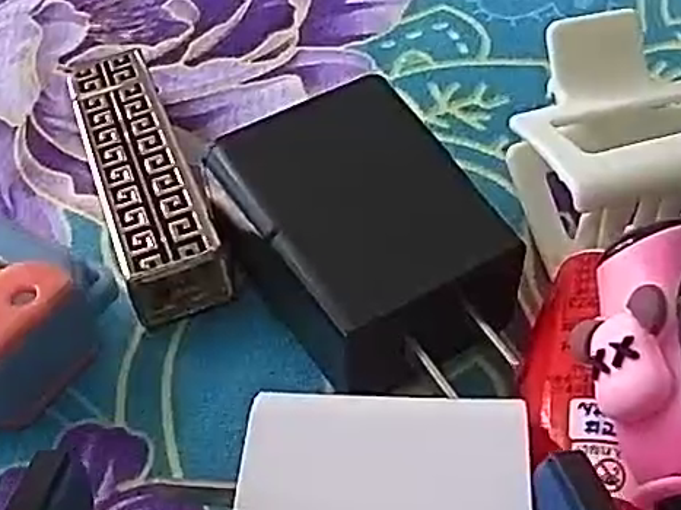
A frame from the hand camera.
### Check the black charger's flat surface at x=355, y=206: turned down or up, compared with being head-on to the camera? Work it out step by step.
Normal (right, down, forward): (-0.02, -0.57, -0.82)
Result: Up

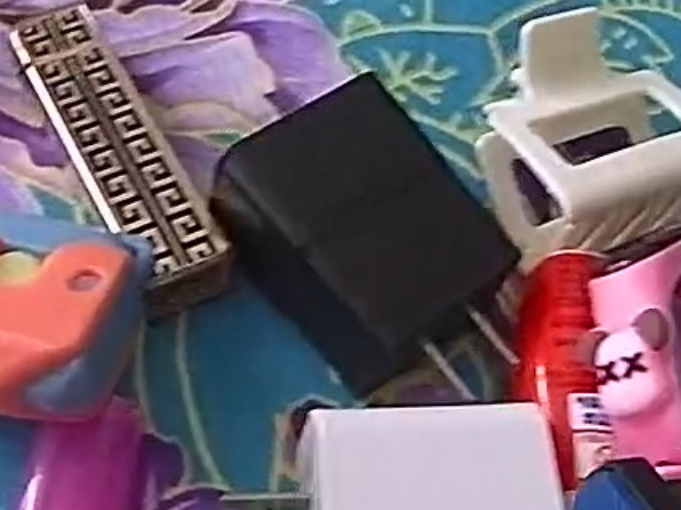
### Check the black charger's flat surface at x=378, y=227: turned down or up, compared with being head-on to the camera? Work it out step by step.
Normal (right, down, forward): (0.21, -0.43, -0.88)
Result: Up

